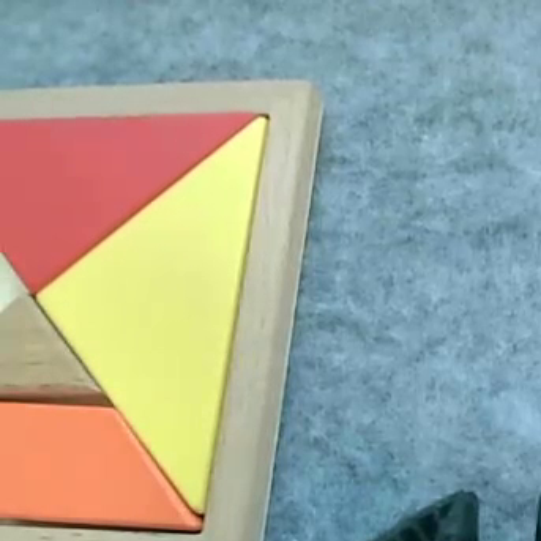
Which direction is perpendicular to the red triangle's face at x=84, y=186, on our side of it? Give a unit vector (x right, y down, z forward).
x=-0.39, y=-0.43, z=-0.81
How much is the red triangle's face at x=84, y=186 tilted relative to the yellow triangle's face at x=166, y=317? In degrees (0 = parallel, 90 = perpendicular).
1°
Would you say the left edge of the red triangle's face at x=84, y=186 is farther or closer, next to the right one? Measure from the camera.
farther
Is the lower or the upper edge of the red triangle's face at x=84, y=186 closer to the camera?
the lower edge
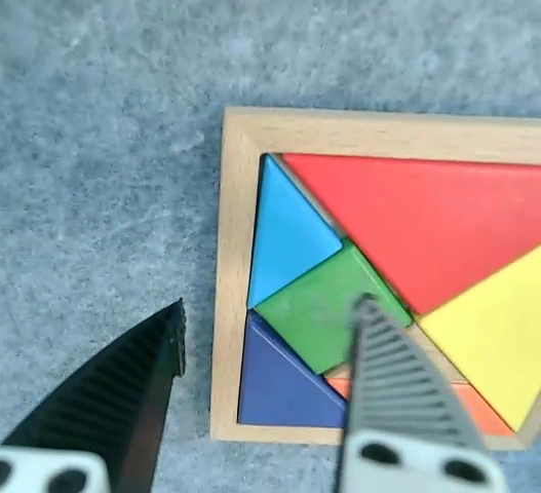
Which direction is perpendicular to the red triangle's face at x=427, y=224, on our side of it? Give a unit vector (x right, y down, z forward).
x=0.08, y=0.46, z=-0.89
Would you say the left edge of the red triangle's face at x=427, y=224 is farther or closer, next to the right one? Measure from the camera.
closer
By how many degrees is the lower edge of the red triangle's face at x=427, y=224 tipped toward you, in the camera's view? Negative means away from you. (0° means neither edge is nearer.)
-26
